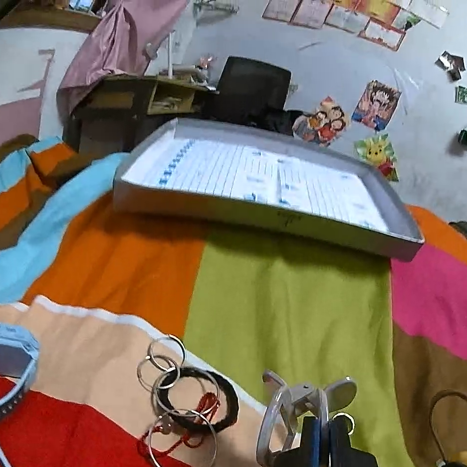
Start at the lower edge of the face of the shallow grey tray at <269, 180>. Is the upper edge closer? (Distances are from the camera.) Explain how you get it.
Normal (right, down, forward): (0.17, -0.78, -0.61)
Result: No.
